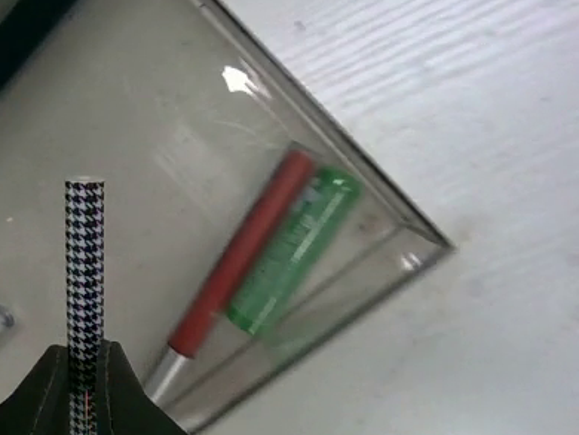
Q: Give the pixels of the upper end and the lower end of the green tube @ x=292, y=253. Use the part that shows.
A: x=344, y=171 and x=243, y=330
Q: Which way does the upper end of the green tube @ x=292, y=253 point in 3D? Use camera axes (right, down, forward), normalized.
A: x=0.51, y=-0.85, z=-0.12
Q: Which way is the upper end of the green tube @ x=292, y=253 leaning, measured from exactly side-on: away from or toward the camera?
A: toward
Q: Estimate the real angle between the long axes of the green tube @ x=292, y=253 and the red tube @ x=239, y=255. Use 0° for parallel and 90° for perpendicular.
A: 2°
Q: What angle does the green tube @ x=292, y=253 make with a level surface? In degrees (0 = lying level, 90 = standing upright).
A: 3°
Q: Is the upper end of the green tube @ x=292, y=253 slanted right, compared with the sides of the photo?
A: yes
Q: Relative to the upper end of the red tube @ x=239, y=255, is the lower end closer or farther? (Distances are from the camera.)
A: farther
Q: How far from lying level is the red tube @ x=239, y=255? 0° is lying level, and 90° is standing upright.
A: 2°
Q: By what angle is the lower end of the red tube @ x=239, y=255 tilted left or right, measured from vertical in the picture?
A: 33° left
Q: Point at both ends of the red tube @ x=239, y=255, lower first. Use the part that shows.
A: x=176, y=351 and x=305, y=154
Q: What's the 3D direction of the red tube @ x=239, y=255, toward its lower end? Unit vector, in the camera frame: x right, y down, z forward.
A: x=-0.54, y=0.84, z=0.10
